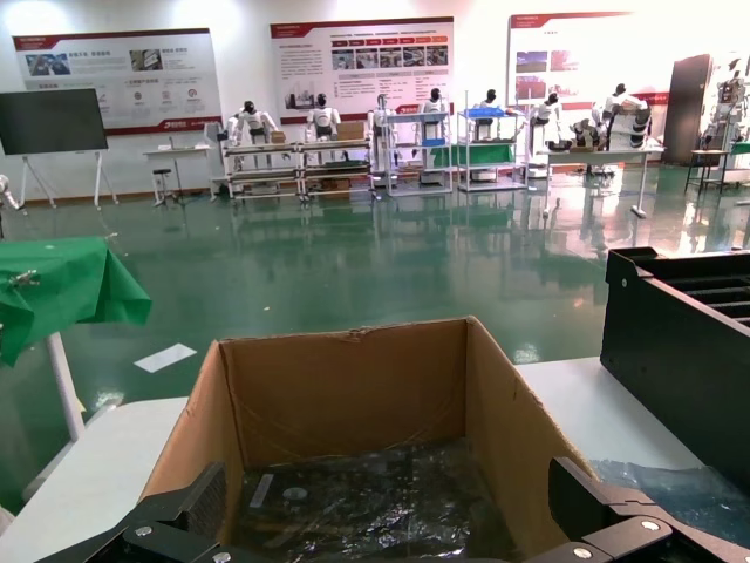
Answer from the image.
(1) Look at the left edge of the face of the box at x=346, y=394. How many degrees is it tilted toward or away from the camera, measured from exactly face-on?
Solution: 4 degrees toward.
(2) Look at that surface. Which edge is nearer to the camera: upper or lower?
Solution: Upper.
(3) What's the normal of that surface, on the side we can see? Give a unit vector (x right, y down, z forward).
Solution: x=0.11, y=0.32, z=-0.94
